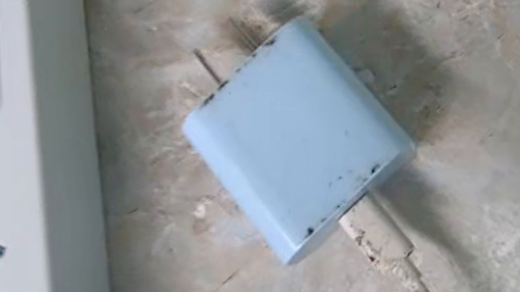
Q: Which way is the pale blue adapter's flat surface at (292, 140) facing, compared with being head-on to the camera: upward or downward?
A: upward
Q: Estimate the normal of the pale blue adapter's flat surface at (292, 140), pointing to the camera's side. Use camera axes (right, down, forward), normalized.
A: (-0.19, -0.14, -0.97)
